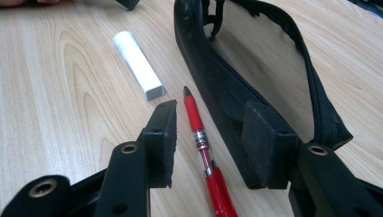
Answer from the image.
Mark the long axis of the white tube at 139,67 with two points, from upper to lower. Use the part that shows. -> 118,32 and 158,97
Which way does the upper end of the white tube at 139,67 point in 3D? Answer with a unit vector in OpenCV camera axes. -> x=-0.52, y=-0.75, z=0.41
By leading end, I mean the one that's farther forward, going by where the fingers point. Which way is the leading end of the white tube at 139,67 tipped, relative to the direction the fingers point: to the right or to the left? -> left
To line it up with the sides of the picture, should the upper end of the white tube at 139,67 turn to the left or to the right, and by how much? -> turn it right by 32 deg
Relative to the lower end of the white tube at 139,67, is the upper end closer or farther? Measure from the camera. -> farther
